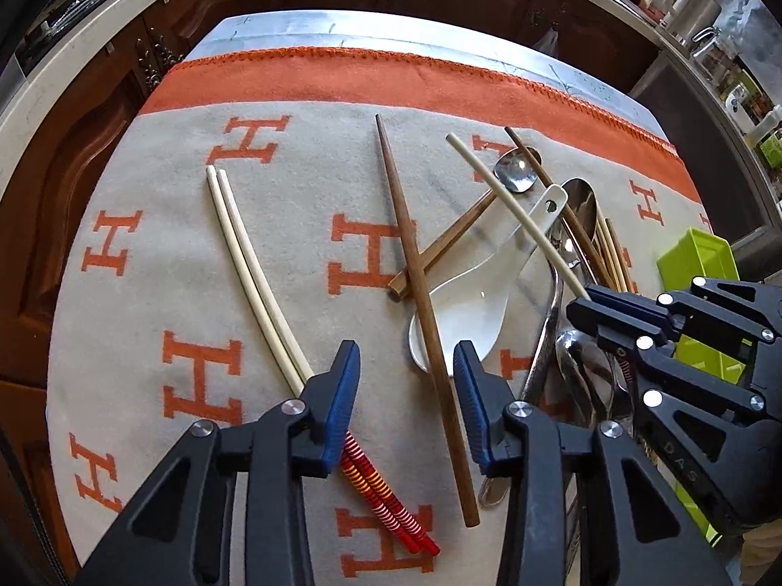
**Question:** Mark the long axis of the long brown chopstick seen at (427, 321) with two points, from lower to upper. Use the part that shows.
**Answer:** (473, 526) and (376, 114)

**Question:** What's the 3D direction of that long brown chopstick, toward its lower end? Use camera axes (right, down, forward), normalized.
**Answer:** [0.19, 0.93, -0.32]

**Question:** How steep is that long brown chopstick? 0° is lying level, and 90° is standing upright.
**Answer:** 3 degrees

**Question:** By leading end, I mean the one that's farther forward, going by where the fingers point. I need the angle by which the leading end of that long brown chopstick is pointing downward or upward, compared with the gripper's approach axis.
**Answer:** 52 degrees up

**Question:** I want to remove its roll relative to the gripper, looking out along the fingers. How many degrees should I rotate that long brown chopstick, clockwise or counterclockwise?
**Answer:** turn it 15 degrees CW

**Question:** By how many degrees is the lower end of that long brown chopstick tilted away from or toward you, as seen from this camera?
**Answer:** 20 degrees toward

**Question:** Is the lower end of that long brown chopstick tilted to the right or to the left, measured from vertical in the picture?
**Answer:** right

